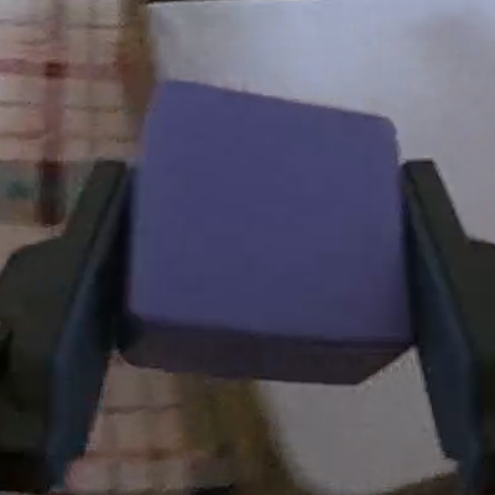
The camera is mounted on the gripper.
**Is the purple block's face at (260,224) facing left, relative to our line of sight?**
No

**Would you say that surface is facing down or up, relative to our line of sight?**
Up

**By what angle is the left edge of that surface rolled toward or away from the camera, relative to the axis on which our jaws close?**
12° toward the camera

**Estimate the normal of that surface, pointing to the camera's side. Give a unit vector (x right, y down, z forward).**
x=0.20, y=-0.42, z=-0.88

